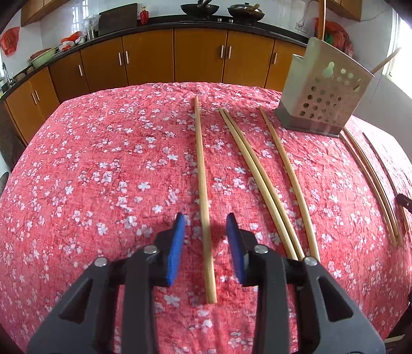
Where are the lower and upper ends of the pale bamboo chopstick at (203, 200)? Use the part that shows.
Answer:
(212, 303) and (196, 96)
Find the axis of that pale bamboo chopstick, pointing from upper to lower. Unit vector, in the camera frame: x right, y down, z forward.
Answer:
(0.07, 0.80, -0.59)
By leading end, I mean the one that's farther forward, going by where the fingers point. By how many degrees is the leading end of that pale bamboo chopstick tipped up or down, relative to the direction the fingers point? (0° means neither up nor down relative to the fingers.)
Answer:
38 deg up
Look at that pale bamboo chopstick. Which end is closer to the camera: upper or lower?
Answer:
Lower
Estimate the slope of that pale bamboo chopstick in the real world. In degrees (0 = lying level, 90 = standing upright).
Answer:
0 deg
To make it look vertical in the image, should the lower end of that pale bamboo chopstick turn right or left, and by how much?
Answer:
Turn it 4 deg left
